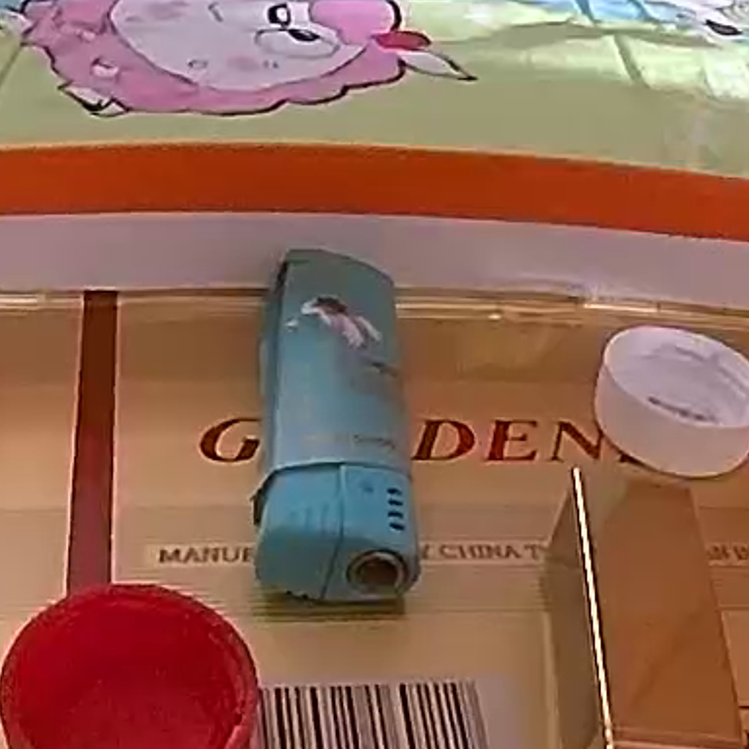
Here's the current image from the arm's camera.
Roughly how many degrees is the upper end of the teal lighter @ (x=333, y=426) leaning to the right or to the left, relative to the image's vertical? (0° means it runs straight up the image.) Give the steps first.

Ends: upper (x=334, y=249); lower (x=332, y=603)
Result: 0°

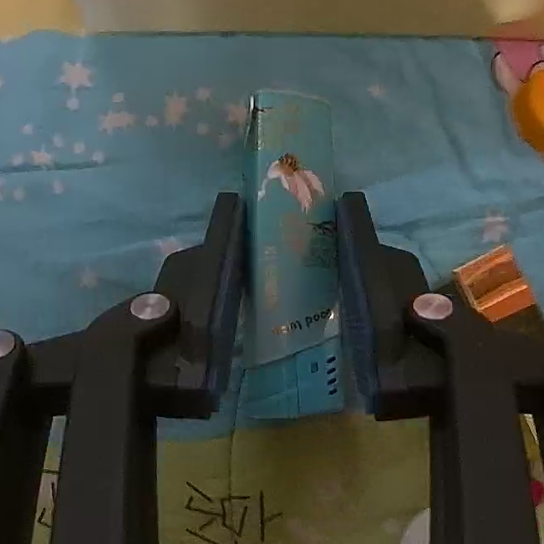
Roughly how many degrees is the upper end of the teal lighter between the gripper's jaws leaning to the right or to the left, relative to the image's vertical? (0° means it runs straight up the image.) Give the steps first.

Ends: upper (x=288, y=90); lower (x=293, y=418)
Result: to the left by 1°

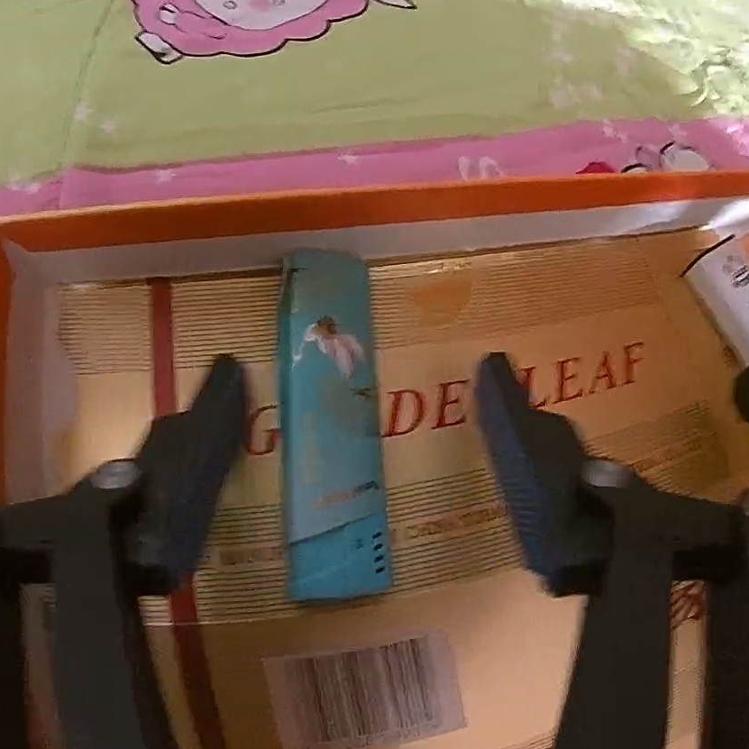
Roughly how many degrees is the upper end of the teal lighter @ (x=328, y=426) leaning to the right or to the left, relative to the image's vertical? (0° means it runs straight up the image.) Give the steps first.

Ends: upper (x=323, y=249); lower (x=336, y=599)
Result: to the left by 2°

